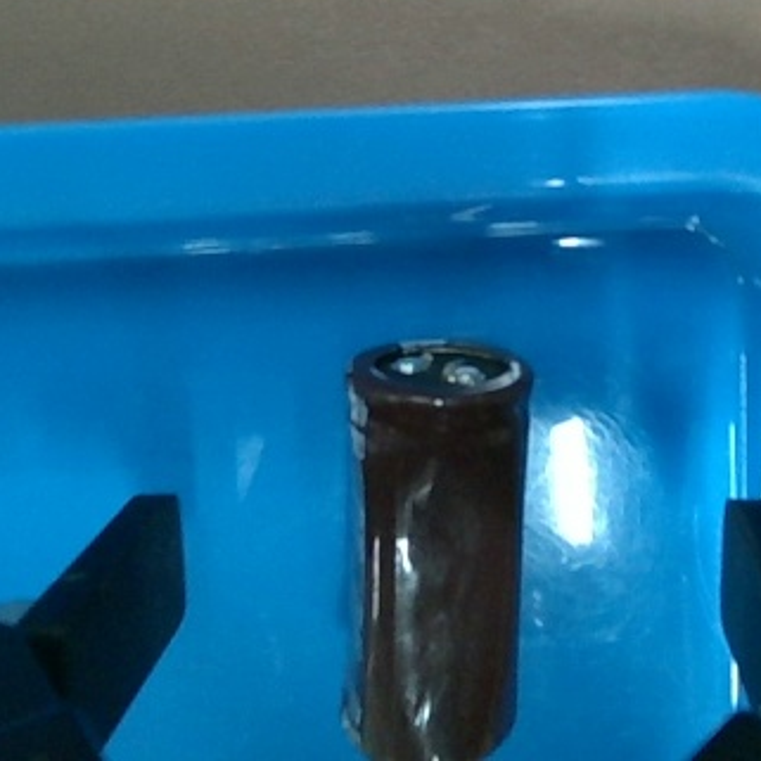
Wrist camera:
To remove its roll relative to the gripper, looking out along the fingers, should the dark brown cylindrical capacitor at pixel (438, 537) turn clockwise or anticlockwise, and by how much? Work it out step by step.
Ends: lower (426, 760); upper (450, 342)
Axis, upper to lower (right, down, forward): [-0.03, 0.95, 0.31]
Fingers: [0.14, -0.27, 0.95]
Result: Turn it 5° anticlockwise

